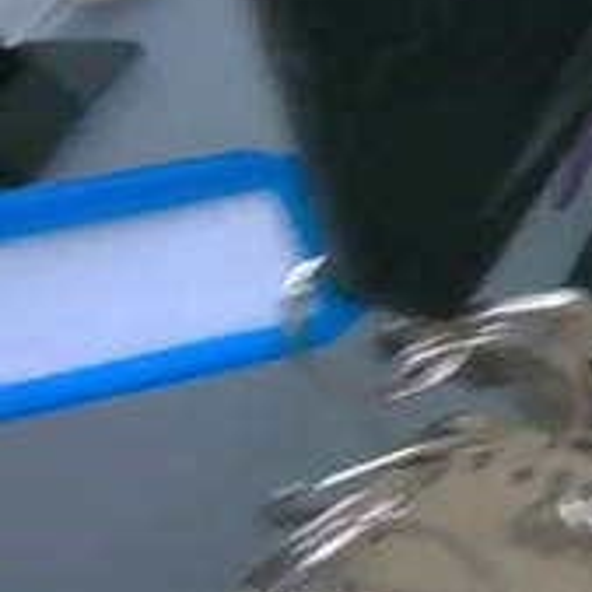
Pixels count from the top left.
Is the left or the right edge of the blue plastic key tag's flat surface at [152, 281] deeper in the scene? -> left
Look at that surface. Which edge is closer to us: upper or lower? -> upper
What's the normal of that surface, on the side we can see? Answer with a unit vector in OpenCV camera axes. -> x=-0.11, y=0.31, z=-0.94
